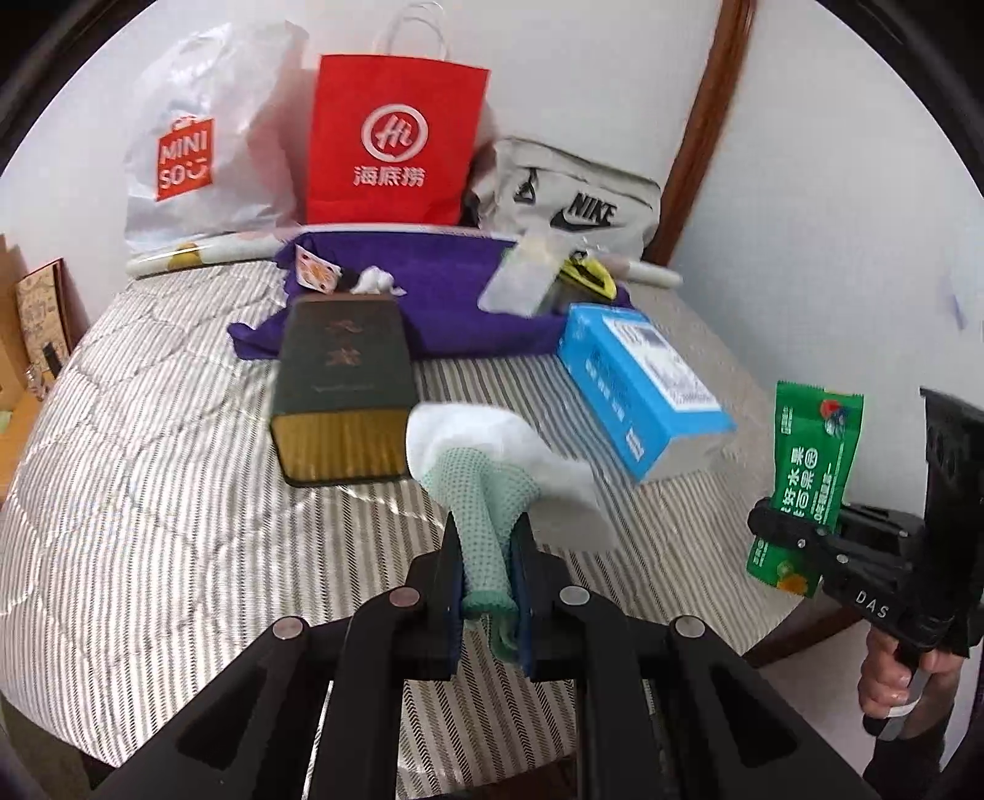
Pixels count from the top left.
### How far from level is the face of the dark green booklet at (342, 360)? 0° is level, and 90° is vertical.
0°

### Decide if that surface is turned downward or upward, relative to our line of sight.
upward

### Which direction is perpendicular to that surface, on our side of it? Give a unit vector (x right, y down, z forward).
[0.23, -0.72, -0.66]

